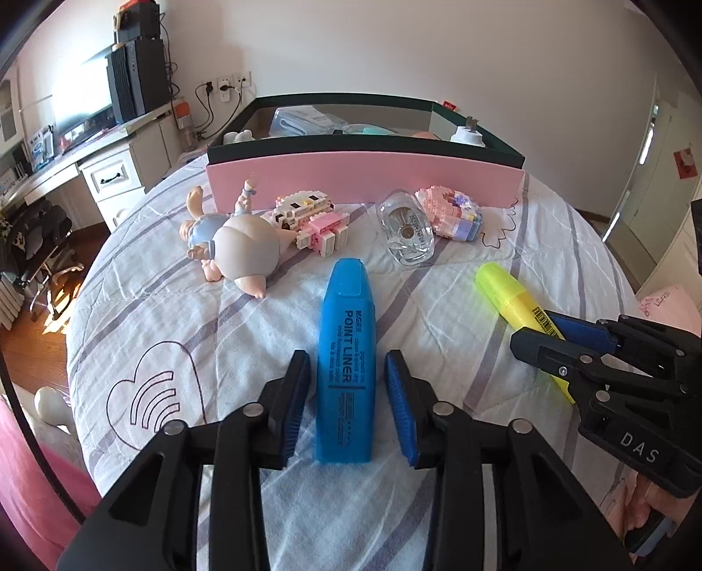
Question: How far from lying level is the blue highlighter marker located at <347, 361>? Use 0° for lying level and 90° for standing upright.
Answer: 7°

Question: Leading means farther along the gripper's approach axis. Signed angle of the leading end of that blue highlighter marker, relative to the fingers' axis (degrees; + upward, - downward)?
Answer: 41

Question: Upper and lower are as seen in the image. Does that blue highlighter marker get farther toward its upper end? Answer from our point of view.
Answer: yes

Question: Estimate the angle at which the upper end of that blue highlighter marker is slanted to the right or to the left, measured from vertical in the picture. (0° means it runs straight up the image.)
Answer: 1° right

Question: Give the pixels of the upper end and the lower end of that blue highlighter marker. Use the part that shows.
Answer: <348, 258> and <345, 464>

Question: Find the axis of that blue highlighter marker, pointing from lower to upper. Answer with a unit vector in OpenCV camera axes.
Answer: [0.00, -0.82, 0.57]

